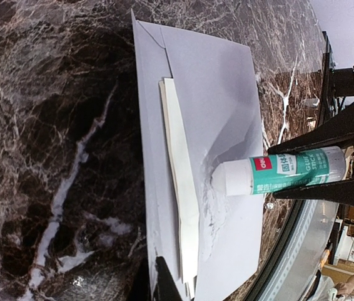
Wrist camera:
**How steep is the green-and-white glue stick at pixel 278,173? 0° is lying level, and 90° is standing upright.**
46 degrees

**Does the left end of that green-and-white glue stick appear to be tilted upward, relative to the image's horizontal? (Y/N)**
N

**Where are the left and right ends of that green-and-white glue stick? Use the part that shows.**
211,182 and 345,161

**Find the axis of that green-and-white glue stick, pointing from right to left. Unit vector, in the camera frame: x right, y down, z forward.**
(-0.98, 0.13, 0.13)

